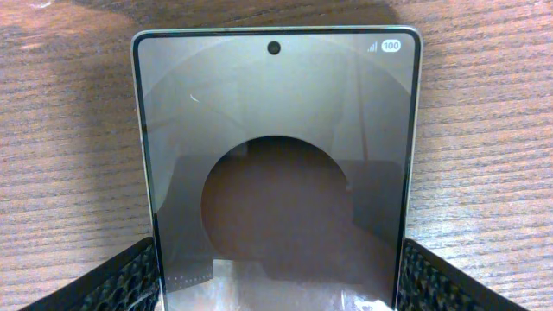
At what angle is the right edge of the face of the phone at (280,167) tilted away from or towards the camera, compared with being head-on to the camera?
1° away from the camera
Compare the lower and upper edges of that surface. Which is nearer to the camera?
the upper edge
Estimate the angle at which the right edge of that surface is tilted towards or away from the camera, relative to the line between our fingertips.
0°
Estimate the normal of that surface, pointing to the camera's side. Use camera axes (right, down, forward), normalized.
x=0.00, y=0.24, z=-0.97
